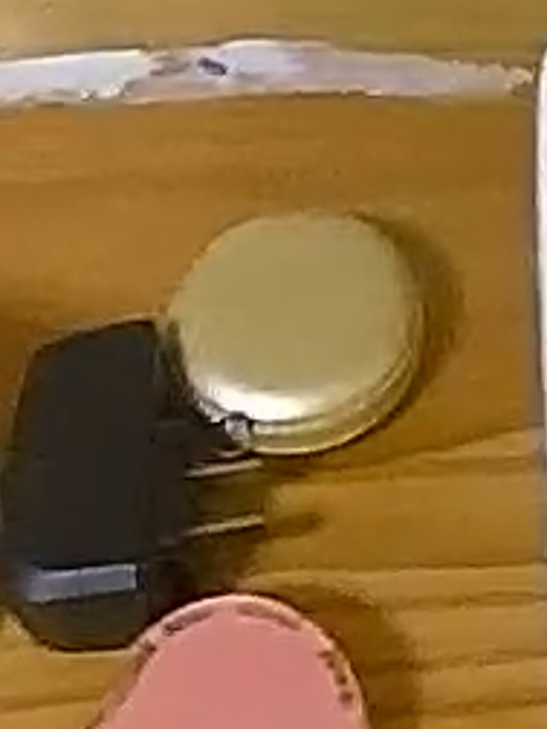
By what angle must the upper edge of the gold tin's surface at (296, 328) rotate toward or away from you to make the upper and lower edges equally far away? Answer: Turn it toward me by 39°
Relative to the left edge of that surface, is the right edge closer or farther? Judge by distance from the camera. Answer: Closer
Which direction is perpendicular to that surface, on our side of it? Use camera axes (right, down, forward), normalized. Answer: x=-0.14, y=-0.60, z=-0.78
